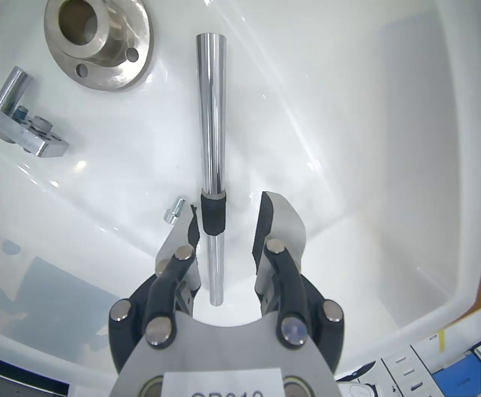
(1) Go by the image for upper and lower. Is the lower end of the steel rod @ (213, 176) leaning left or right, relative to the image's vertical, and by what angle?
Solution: 1° right
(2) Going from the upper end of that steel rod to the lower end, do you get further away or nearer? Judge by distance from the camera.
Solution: further away
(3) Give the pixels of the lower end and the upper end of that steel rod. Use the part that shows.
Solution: (215, 306) and (211, 32)
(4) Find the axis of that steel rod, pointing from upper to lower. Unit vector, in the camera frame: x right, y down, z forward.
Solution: (-0.06, 0.85, 0.52)
